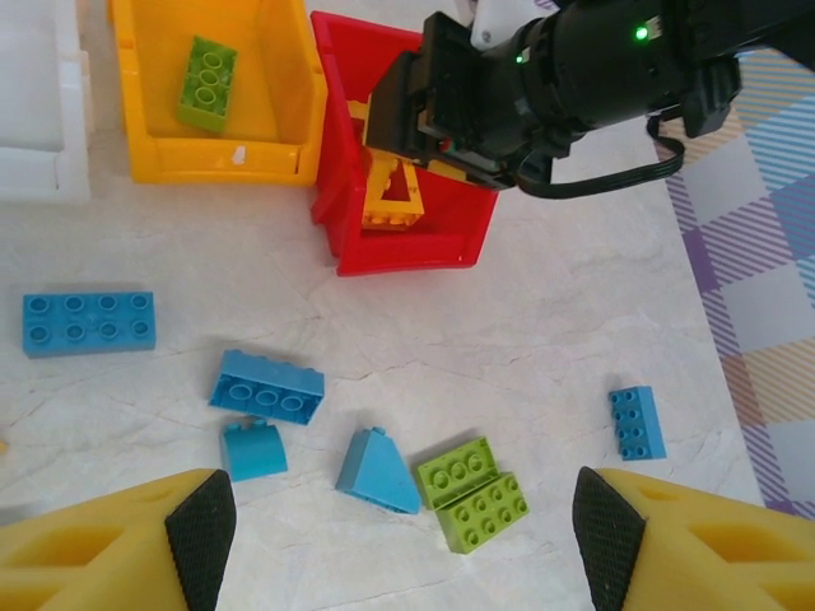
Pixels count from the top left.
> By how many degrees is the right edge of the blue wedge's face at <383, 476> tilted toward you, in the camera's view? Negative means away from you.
-24
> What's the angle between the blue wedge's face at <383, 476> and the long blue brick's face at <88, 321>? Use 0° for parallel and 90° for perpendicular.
2°.
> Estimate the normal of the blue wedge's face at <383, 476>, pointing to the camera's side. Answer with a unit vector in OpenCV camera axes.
[0.45, -0.31, -0.84]
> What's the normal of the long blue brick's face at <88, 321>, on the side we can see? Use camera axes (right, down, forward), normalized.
[0.47, -0.29, -0.83]
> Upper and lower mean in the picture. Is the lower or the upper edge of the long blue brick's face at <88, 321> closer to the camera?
The lower edge.
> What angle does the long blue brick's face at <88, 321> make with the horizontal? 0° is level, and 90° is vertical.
1°.
